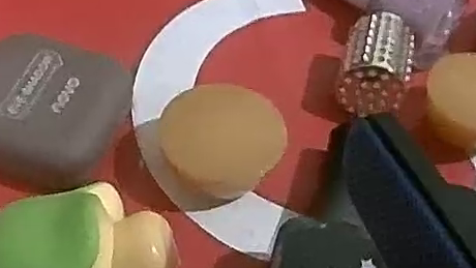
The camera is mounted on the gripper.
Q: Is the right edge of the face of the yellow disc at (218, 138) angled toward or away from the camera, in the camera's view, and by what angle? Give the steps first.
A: Normal (right, down, forward): x=0.17, y=-0.60, z=-0.78
Result: 11° away
